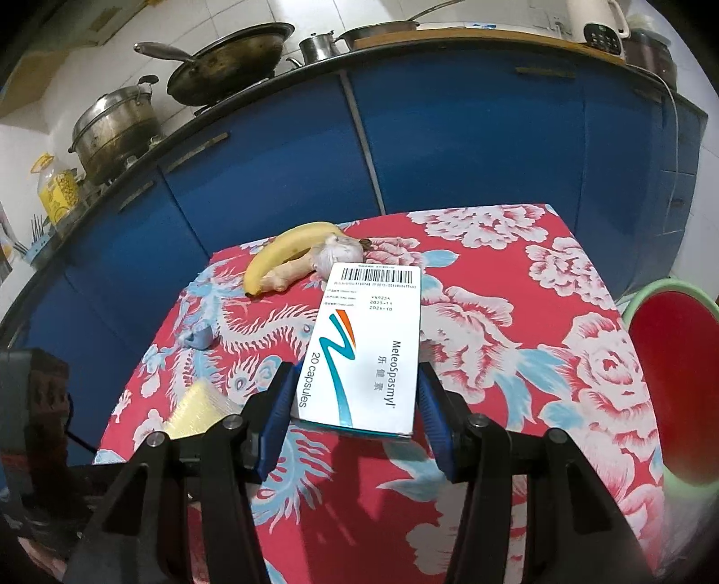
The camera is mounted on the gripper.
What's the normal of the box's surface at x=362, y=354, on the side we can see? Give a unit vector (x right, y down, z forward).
x=-0.08, y=-0.62, z=-0.78
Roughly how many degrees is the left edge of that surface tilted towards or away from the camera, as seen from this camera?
5 degrees away.
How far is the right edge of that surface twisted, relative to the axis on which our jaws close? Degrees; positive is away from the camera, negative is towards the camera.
-5
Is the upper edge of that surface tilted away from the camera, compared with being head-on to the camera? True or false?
True.
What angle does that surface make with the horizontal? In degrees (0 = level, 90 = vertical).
14 degrees.
